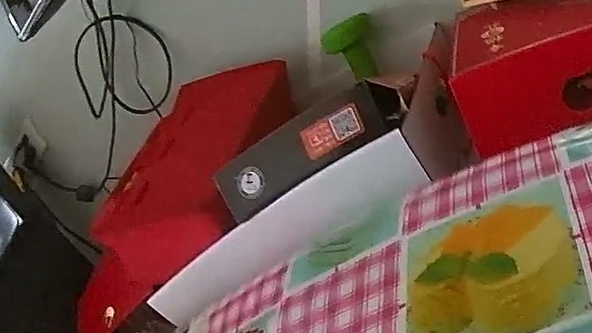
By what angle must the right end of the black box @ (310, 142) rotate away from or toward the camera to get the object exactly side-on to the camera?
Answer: turn it 21° away from the camera
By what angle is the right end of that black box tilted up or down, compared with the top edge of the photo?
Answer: 33° up
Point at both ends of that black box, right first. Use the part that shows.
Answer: (401, 91) and (225, 202)
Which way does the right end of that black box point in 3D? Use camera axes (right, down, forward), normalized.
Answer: x=0.80, y=-0.46, z=-0.39
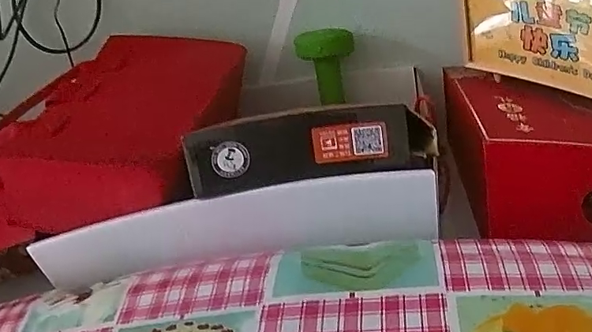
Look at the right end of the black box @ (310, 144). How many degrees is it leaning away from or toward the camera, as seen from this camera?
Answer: 3° toward the camera
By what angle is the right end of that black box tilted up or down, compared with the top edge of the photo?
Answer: 8° up
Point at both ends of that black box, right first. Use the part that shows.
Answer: (435, 134) and (187, 167)
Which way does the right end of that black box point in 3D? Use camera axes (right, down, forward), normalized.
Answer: x=0.99, y=-0.15, z=-0.08
